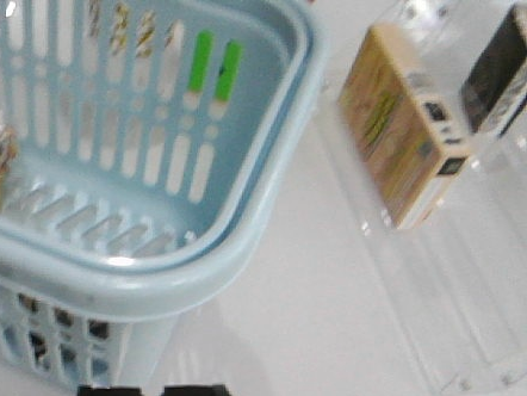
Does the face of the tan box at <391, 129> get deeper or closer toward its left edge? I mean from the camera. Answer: Deeper
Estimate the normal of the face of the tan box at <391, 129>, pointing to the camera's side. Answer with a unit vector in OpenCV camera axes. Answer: (-0.93, 0.01, -0.37)
